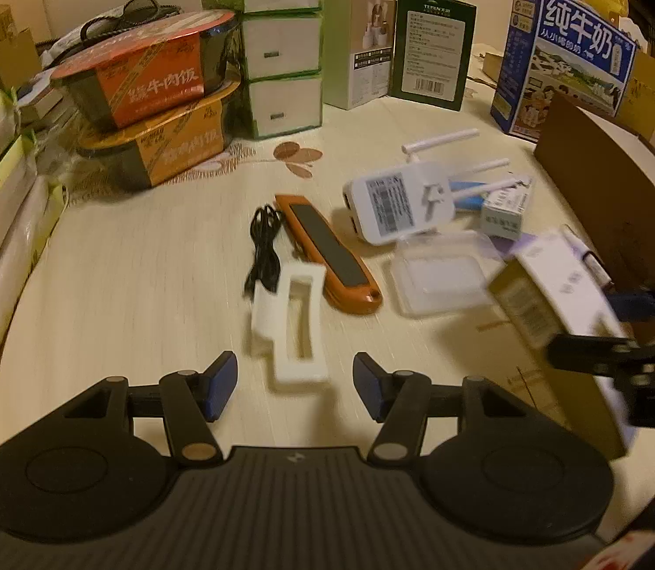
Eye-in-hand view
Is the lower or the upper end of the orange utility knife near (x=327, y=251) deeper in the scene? The upper end.
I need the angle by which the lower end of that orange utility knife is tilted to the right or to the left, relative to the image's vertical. 36° to the right.
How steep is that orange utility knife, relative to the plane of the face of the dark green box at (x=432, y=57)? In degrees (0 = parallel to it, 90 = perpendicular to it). 49°.
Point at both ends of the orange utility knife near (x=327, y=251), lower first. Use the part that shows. (x=371, y=313) and (x=282, y=190)
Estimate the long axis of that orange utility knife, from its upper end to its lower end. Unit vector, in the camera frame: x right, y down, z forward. x=0.47, y=0.71, z=-0.52
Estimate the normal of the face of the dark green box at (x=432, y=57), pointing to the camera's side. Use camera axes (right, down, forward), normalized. x=-0.23, y=0.77, z=-0.59
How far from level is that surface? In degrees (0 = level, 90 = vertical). 90°.
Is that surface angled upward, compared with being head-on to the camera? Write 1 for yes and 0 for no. 0
